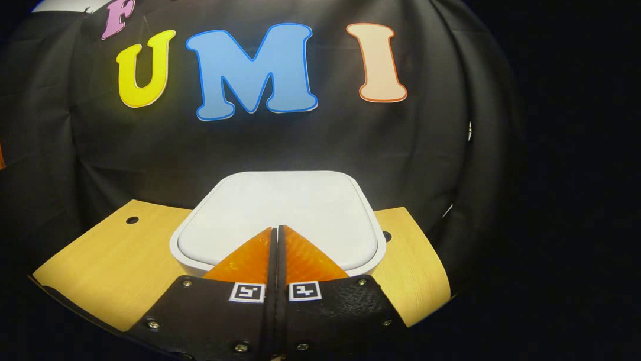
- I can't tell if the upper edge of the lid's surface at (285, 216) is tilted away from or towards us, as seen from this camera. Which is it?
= away
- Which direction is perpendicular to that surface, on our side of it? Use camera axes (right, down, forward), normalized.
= (0.04, -0.89, -0.46)
